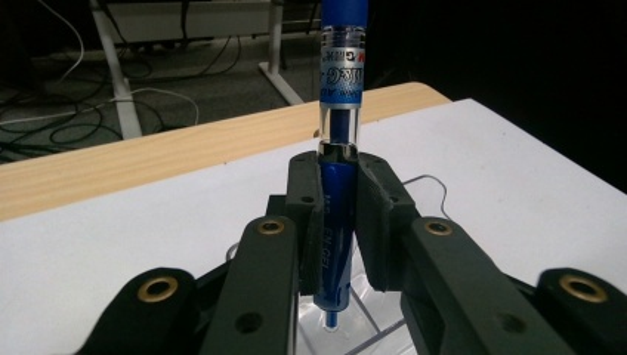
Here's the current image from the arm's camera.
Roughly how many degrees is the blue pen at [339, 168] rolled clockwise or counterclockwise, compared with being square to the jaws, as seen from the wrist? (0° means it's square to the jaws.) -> 1° CW.
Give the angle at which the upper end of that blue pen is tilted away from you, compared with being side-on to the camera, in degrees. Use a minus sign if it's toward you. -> -8
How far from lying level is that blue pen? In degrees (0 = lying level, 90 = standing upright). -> 53°.
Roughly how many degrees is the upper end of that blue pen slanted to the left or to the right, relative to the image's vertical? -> 1° right.
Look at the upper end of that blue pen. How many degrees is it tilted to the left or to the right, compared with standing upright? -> 16° left.
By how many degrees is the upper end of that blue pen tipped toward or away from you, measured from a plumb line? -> 34° away.
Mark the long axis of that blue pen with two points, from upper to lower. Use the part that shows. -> [343, 0] and [335, 330]
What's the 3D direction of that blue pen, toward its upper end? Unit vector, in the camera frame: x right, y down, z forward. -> x=0.01, y=-0.99, z=-0.15
